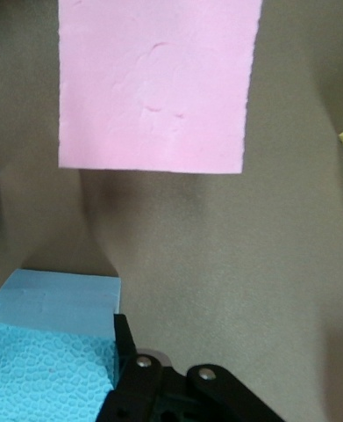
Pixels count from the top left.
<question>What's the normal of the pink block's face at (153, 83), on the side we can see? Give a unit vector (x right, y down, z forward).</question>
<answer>(0.15, 0.19, -0.97)</answer>
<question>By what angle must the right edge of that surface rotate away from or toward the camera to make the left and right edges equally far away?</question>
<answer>turn it 6 deg toward the camera</answer>
